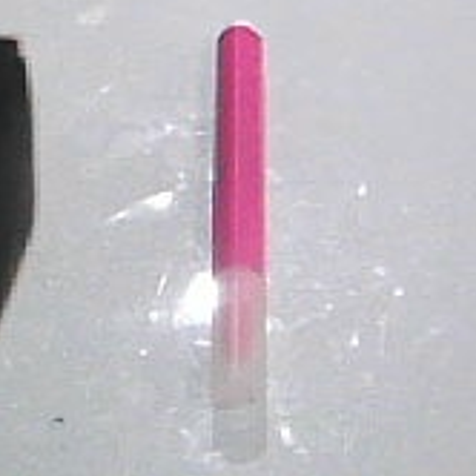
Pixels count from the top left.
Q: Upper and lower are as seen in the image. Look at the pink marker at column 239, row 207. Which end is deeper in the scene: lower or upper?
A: Upper.
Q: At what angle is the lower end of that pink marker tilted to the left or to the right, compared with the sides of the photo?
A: 0 degrees.
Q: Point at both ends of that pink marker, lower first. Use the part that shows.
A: column 239, row 406 and column 239, row 24
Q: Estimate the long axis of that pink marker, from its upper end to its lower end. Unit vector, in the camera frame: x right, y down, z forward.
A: x=0.02, y=0.92, z=-0.40
